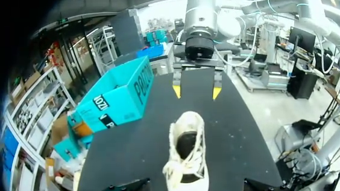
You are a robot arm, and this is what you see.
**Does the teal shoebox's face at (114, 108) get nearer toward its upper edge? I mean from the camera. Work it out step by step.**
Normal (right, down, forward): x=0.01, y=0.53, z=-0.85
Result: yes

